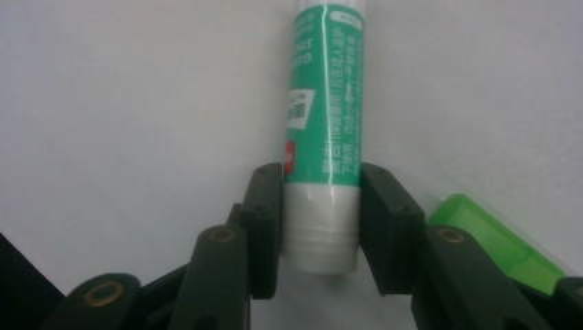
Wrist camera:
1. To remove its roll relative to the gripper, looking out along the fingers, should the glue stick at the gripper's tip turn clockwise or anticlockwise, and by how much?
turn it 4° anticlockwise
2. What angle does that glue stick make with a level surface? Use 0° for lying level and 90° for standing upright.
0°
